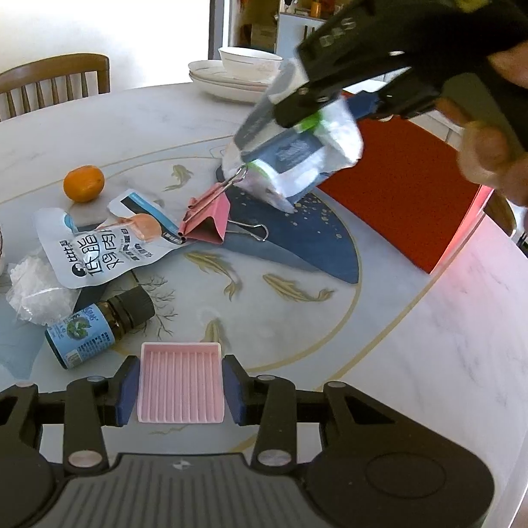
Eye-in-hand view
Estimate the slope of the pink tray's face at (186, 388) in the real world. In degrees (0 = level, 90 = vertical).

17 degrees

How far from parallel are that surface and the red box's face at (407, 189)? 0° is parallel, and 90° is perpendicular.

81 degrees

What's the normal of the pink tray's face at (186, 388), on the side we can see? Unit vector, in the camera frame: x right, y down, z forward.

(0.23, -0.47, -0.85)

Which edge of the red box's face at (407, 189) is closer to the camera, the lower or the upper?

Upper

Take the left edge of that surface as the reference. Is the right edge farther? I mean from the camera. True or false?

False

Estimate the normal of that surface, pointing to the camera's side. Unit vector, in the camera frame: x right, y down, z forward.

(-0.75, 0.33, -0.58)

